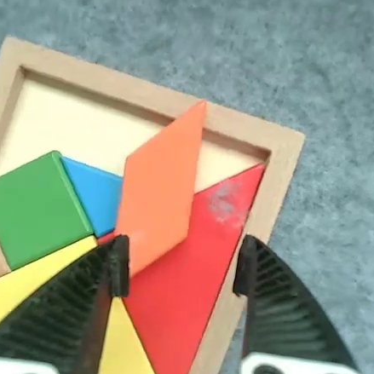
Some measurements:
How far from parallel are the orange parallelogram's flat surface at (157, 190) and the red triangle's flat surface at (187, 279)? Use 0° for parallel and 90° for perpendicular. 28°.
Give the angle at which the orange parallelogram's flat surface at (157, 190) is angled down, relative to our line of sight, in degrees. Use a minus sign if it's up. -11
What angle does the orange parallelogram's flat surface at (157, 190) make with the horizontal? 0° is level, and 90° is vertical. 28°.
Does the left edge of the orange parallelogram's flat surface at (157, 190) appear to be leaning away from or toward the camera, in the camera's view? Away.
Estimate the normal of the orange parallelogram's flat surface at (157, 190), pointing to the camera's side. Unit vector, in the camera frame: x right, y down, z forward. [-0.44, -0.17, -0.88]
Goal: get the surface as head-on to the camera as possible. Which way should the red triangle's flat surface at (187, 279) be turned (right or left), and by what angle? 0°.
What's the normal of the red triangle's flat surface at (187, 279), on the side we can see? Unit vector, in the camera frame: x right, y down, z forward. [-0.01, 0.01, -1.00]
